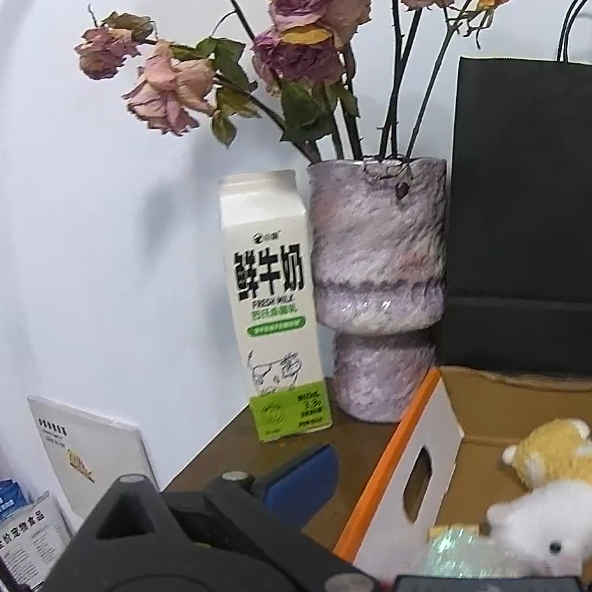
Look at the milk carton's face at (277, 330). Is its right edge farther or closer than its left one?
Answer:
Farther
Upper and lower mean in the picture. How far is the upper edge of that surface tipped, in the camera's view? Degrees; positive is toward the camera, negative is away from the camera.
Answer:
17
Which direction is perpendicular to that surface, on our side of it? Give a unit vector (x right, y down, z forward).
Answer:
[0.17, 0.22, -0.96]
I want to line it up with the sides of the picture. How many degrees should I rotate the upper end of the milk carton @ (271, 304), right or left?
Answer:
Turn it right by 8°
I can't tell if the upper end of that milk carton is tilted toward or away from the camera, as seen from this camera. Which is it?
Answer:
Toward the camera
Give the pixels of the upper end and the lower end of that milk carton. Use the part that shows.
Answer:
(259, 172) and (295, 435)
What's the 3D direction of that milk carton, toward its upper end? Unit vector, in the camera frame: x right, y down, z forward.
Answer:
[-0.12, -0.97, -0.21]
